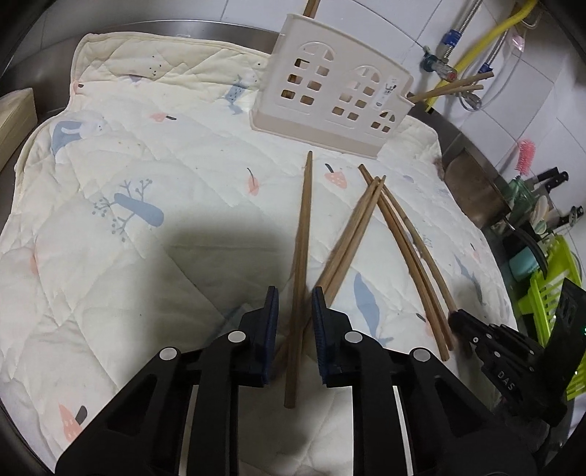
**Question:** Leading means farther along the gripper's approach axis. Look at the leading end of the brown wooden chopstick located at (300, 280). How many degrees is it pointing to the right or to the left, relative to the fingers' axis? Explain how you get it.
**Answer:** Ends: upper (309, 150); lower (289, 408)
Axis, lower to upper (right, down, forward): [0.09, -0.78, 0.62]
Fingers: [0.00, -0.27, 0.96]
Result: To the right by 6°.

